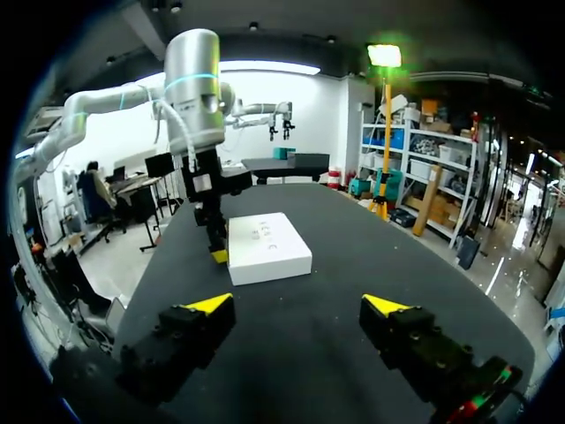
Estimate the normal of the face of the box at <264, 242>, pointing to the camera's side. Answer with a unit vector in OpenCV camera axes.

[0.01, -0.92, -0.39]

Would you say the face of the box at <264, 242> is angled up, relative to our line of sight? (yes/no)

Yes

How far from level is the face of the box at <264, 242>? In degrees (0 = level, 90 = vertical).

2°

